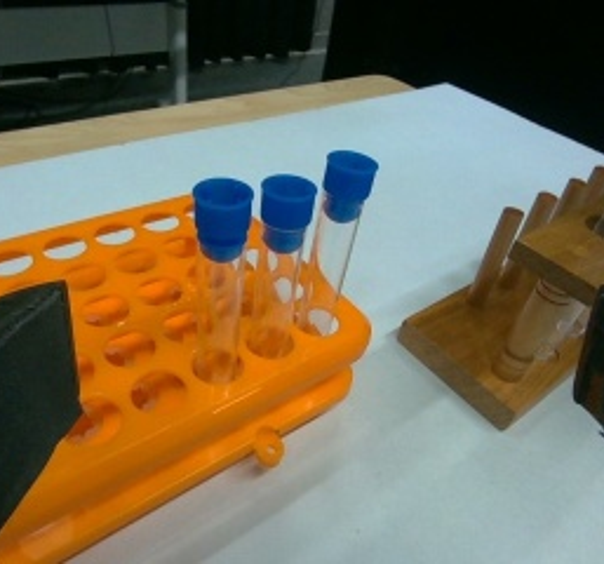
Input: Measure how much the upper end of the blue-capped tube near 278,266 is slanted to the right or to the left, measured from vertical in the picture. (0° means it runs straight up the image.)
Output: Right by 7 degrees
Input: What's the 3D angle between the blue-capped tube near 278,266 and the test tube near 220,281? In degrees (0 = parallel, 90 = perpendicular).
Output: 1 degree
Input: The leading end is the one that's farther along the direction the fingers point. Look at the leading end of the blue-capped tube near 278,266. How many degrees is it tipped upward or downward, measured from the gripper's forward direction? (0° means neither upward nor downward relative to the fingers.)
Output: Down by 65 degrees
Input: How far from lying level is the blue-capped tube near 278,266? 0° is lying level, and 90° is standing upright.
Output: 87 degrees
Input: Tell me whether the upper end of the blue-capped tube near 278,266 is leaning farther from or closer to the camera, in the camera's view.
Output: Closer
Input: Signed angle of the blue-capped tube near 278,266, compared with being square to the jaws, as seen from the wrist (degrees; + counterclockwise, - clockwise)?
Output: -6
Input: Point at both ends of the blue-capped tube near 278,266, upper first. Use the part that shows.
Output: 289,174 and 267,358
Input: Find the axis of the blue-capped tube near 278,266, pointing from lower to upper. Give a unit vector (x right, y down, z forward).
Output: [0.12, -0.74, -0.67]
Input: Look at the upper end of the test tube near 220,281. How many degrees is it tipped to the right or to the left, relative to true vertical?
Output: Left by 1 degree
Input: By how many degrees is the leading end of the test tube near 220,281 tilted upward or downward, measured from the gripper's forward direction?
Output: Down by 66 degrees
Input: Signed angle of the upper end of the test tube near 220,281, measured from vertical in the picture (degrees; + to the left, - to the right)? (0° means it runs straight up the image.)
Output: -2
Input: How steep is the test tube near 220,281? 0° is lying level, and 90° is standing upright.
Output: 89 degrees
